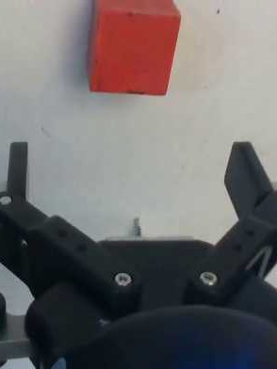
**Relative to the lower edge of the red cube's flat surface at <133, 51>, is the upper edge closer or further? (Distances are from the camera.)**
Closer.

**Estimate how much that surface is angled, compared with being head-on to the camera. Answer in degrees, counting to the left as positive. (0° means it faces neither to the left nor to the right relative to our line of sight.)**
-7

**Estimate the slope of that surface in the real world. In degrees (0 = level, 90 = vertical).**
2 degrees.

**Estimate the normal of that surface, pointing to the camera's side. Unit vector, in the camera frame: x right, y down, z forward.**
(0.12, 0.52, -0.84)

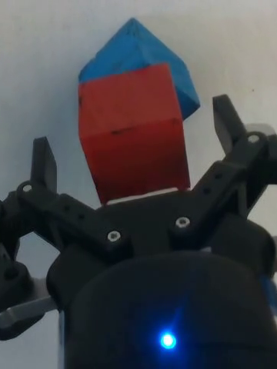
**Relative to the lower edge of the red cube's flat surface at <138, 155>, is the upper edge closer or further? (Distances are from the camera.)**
Closer.

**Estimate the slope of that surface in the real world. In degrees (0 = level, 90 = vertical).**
2 degrees.

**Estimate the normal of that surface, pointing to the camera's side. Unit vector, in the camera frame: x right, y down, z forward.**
(0.08, 0.67, -0.74)

